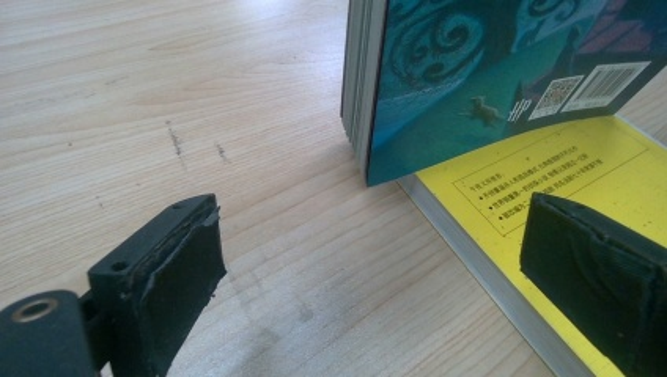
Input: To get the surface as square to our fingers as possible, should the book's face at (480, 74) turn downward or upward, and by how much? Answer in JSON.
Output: {"turn": "up", "degrees": 31}
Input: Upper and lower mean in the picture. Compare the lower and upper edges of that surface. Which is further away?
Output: Lower
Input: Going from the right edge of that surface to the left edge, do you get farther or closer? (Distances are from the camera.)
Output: Closer
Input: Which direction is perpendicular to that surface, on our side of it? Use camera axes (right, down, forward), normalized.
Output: (0.38, 0.69, -0.62)
